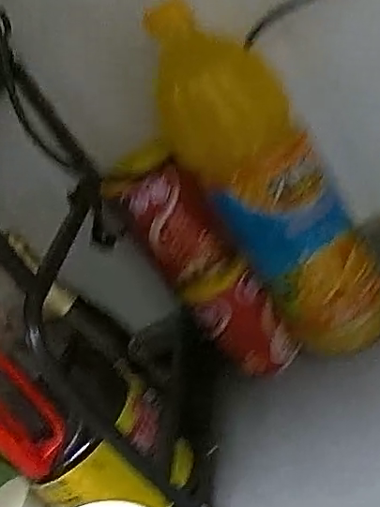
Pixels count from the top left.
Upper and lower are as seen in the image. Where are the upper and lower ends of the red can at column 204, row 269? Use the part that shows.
column 133, row 164 and column 276, row 373
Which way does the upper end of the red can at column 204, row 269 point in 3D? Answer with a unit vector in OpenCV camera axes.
[-0.55, -0.79, -0.29]
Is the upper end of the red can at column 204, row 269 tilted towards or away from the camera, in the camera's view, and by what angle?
towards by 19 degrees
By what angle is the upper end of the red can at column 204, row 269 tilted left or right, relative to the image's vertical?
left by 34 degrees
